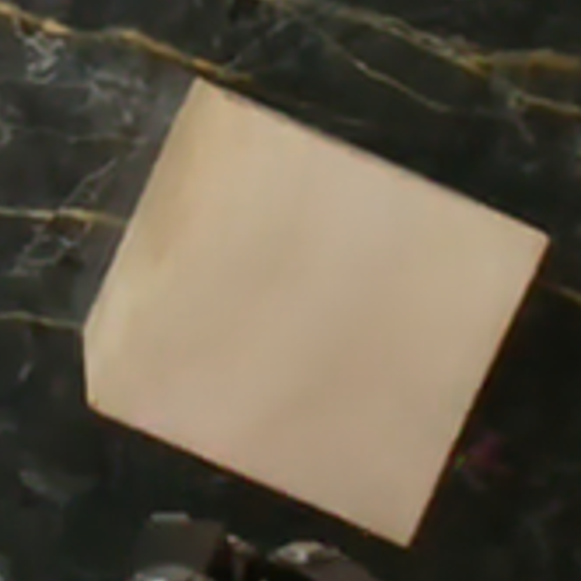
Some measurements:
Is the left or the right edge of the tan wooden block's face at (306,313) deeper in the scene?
Right.
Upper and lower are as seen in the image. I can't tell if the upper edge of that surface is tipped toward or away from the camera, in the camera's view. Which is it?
Toward.
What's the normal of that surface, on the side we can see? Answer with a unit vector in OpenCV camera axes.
[0.13, 0.17, -0.98]
